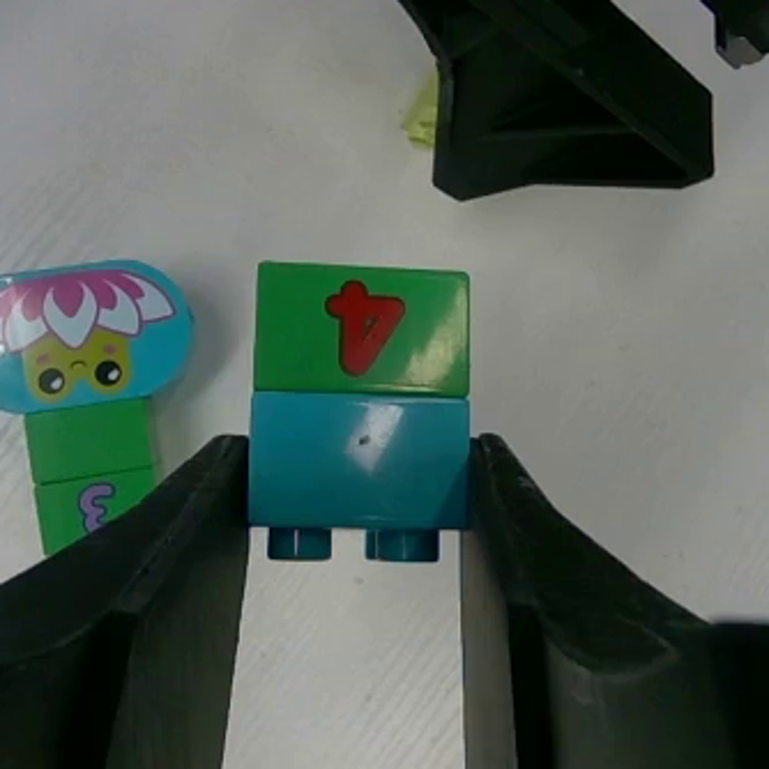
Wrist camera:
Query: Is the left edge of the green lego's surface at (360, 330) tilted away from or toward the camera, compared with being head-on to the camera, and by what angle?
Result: Toward the camera by 6°.
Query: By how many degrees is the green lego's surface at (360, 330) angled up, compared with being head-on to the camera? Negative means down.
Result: 15
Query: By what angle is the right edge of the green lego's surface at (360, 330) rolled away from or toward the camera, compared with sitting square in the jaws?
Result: Away from the camera by 7°.
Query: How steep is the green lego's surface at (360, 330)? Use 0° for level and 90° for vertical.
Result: 10°.
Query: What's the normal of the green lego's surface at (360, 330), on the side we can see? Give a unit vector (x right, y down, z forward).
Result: (0.12, -0.19, -0.97)
